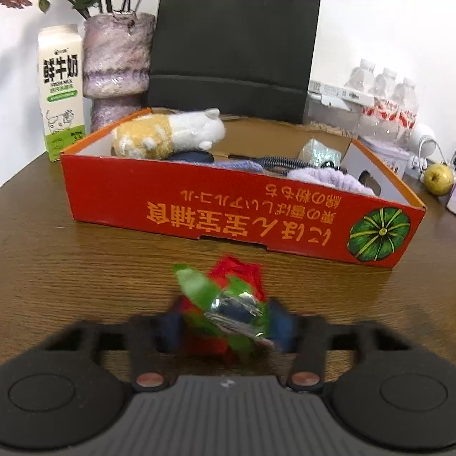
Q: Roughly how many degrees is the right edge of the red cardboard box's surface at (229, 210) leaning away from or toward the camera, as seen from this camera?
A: 7° toward
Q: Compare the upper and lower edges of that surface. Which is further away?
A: Lower
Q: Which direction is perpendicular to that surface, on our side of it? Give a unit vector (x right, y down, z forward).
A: (-0.11, 0.60, -0.80)
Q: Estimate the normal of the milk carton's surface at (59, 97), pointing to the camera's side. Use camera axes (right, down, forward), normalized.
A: (0.65, 0.47, -0.59)
